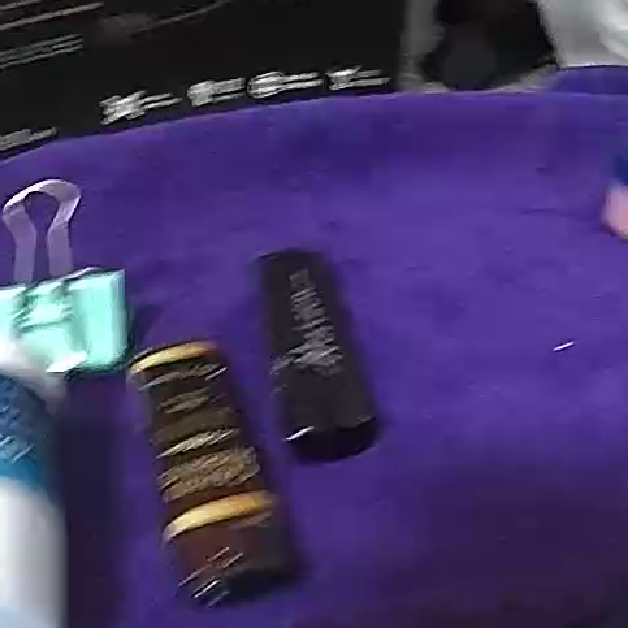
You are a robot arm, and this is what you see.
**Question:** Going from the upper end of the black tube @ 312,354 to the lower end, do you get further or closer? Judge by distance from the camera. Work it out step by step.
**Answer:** Ends: lower 339,459; upper 286,249
Axis, upper to lower (right, down, forward): x=0.16, y=0.59, z=-0.79
Result: Closer.

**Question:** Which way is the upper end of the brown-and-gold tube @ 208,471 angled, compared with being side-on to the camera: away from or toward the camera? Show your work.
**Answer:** Ends: upper 175,342; lower 243,600
Axis, lower to upper (right, down, forward): x=-0.26, y=-0.58, z=0.77
Result: Away.

